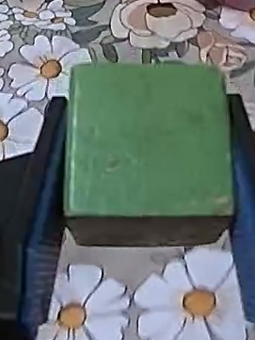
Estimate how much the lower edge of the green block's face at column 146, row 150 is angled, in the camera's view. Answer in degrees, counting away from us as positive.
-19
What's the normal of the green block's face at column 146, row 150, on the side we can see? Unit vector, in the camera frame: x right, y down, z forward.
(-0.01, -0.30, -0.95)
